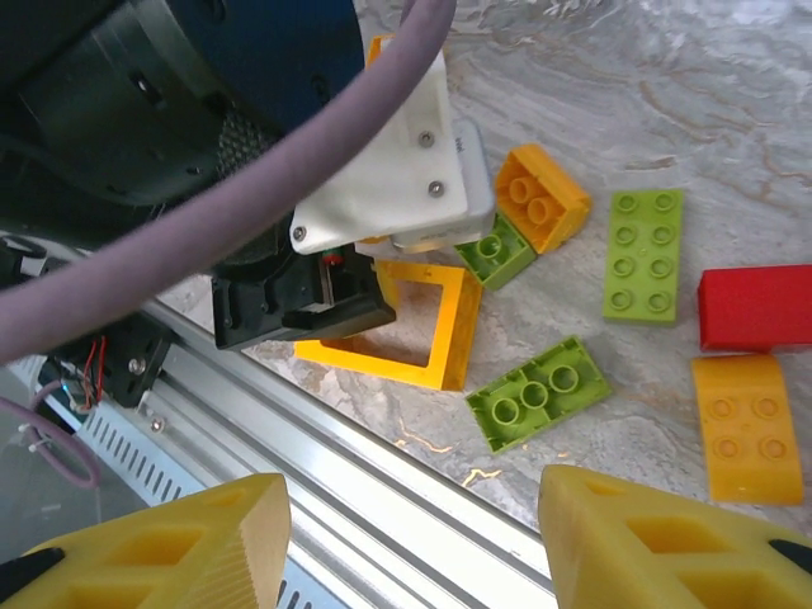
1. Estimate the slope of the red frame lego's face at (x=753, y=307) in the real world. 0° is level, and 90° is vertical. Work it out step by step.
Normal (right, down, forward): x=-0.44, y=-0.19, z=-0.88
Up: x=-0.44, y=-0.21, z=-0.87
Result: 1 degree
